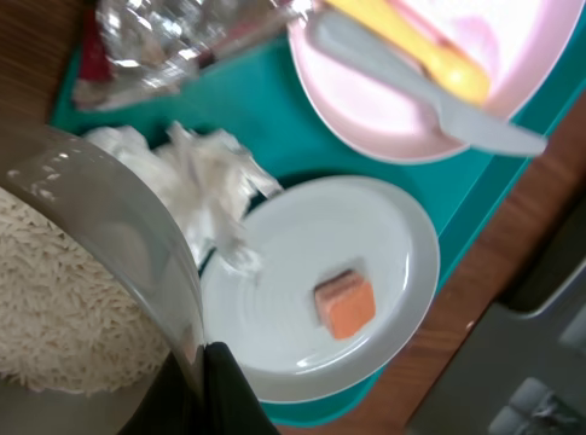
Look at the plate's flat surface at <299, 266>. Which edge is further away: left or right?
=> the right edge
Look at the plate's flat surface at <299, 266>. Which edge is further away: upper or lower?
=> the lower edge
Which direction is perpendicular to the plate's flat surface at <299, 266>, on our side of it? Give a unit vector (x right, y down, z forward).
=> (0.39, 0.39, -0.84)
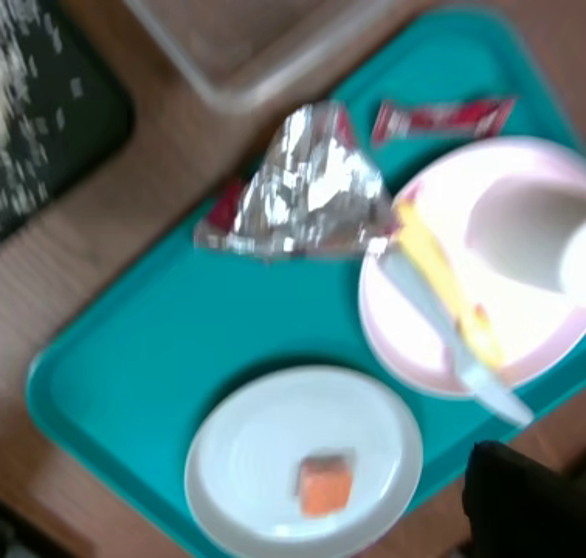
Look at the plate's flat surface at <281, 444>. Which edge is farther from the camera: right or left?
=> the right edge
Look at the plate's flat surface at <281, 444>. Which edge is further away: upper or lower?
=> the lower edge
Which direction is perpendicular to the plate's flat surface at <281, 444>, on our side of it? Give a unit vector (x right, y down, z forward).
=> (0.18, 0.31, -0.93)
